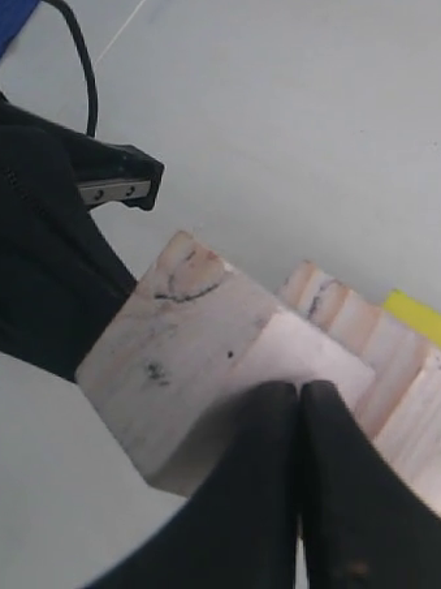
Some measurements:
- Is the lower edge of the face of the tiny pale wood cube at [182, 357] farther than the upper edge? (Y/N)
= N
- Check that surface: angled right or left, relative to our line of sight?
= Left
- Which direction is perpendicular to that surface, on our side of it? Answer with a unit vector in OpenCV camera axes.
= x=-0.59, y=-0.36, z=-0.72
